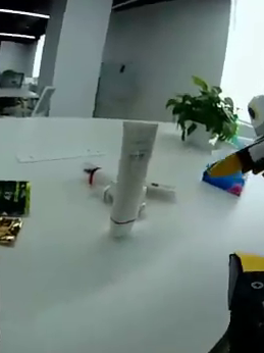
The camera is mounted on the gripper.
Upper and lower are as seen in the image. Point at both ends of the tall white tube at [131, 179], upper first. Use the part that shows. [143, 121] and [119, 237]
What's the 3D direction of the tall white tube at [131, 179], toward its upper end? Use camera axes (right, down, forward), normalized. (0.19, -0.91, -0.38)
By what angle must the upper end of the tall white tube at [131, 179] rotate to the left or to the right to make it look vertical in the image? turn it left by 12°
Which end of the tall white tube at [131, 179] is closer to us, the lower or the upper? upper
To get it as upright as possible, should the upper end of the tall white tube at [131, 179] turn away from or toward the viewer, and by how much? turn it toward the viewer by 1°
